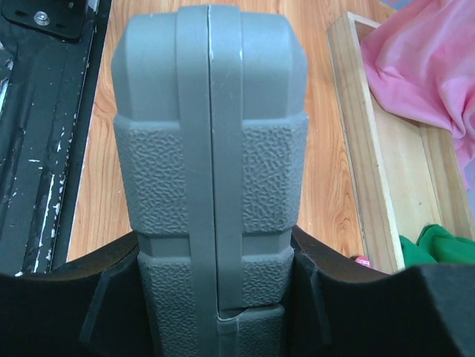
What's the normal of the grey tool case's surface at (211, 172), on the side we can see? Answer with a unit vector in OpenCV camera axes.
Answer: [0.07, 0.33, -0.94]
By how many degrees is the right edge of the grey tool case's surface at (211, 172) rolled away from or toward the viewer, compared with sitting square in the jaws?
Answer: away by 4°
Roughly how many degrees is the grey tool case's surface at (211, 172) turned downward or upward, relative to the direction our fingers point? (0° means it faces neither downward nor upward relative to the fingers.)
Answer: up by 31°
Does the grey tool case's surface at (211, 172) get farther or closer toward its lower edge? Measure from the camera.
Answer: farther
